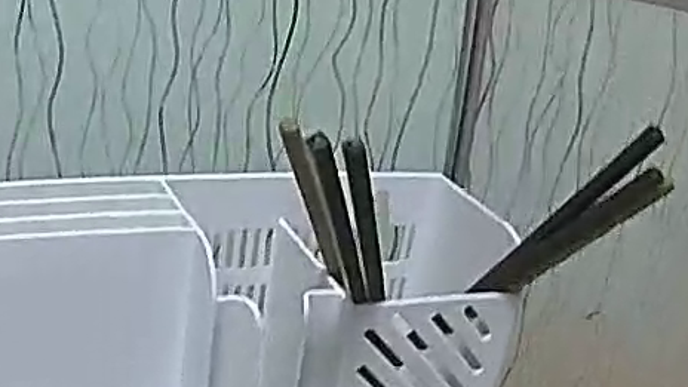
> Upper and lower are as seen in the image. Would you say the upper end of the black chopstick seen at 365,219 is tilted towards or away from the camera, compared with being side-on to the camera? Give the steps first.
Ends: upper 352,136; lower 376,303
Axis, lower to upper (right, down, forward): x=-0.11, y=-0.65, z=-0.75
Result: Towards the camera
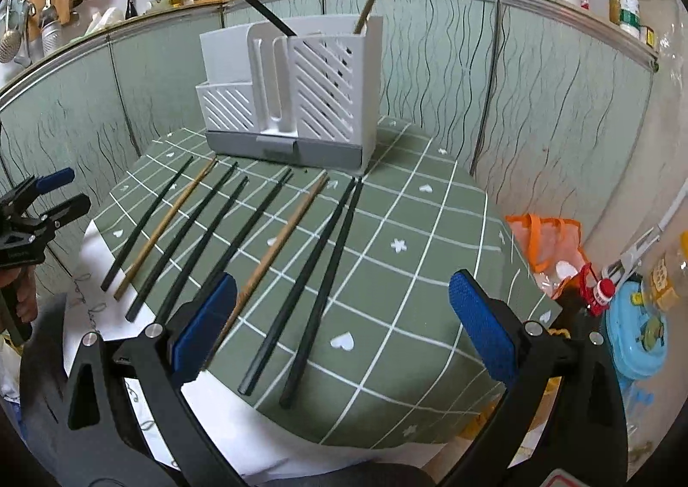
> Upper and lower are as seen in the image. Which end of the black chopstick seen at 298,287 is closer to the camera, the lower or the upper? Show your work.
Ends: upper 355,178; lower 242,394
Axis, lower to upper (right, down, forward): x=0.32, y=-0.72, z=0.61
Result: The lower end
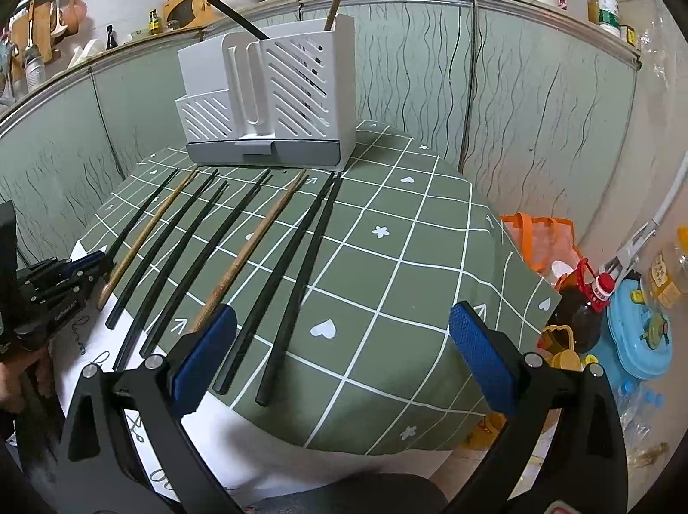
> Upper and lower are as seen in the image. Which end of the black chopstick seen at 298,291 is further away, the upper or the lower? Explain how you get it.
Ends: lower 261,405; upper 339,176
Axis, upper to lower (right, down, forward): x=-0.17, y=0.72, z=-0.67
Result: The upper end
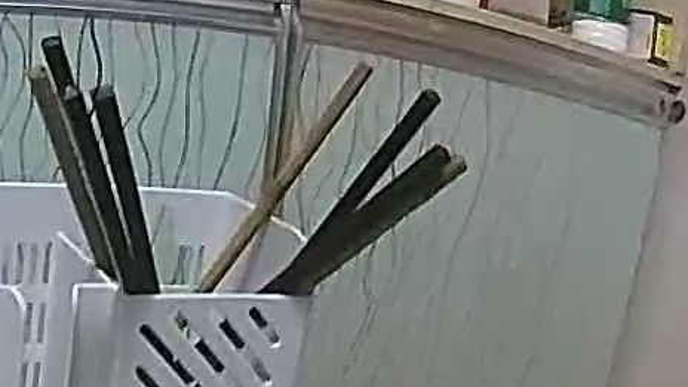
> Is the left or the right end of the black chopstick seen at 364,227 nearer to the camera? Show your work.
Ends: right 458,153; left 270,303
Axis, left to right (right, down, forward): x=0.73, y=-0.61, z=-0.30
Result: The right end
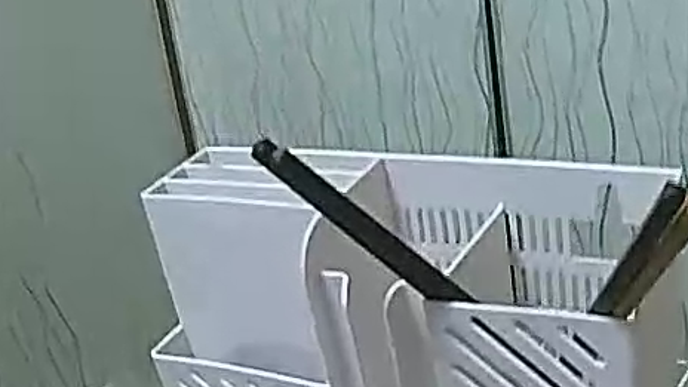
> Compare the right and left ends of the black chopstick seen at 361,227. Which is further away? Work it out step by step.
Ends: left 255,143; right 467,310
Axis, right to left (right, down, forward): x=-0.72, y=-0.58, z=-0.39
Result: The right end
